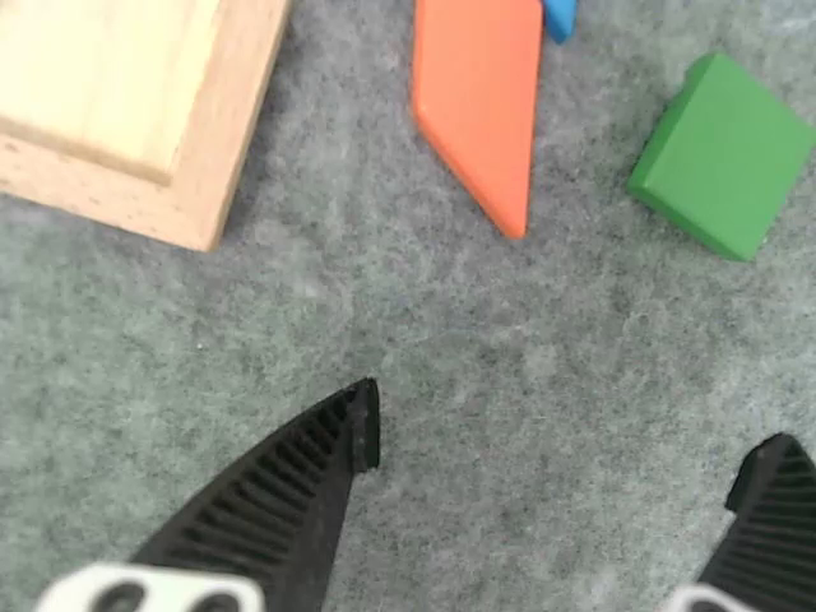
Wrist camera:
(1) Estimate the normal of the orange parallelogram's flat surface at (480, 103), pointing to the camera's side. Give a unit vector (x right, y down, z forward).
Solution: x=0.21, y=0.12, z=-0.97
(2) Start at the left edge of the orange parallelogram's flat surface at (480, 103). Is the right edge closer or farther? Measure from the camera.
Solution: farther
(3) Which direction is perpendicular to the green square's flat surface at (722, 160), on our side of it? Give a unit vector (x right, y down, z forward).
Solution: x=0.18, y=0.14, z=-0.97
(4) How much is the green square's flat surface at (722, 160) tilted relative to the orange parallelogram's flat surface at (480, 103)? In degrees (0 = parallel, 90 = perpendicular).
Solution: 2°
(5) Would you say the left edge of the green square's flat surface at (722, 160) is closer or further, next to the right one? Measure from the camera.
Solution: closer
